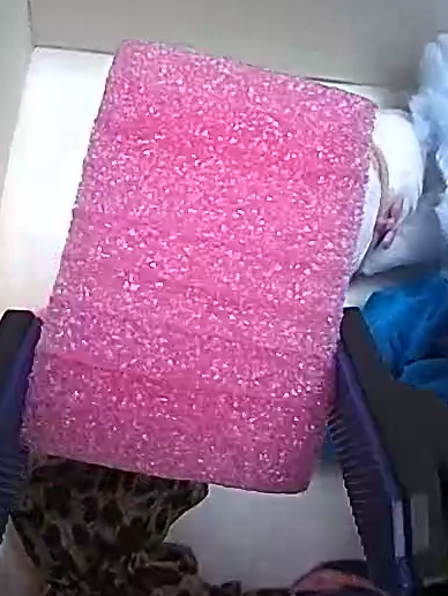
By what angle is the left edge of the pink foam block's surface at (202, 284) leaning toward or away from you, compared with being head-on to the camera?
8 degrees toward

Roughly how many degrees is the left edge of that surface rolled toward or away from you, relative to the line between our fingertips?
6 degrees toward

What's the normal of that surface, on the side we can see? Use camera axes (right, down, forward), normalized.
(0.17, -0.08, -0.98)

